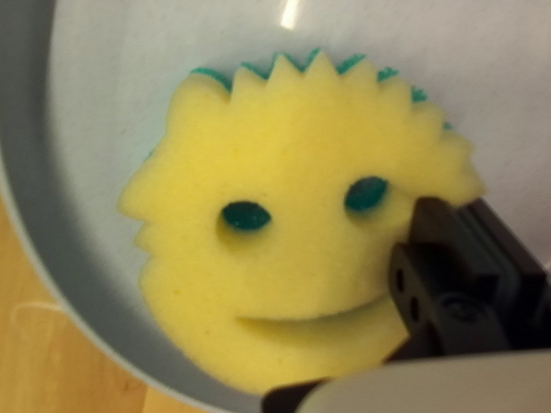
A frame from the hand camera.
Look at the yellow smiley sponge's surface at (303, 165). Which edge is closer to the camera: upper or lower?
the upper edge
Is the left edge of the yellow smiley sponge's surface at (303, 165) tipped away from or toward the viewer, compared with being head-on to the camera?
toward the viewer
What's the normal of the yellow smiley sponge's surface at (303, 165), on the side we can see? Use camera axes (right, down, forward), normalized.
x=0.11, y=0.32, z=-0.94
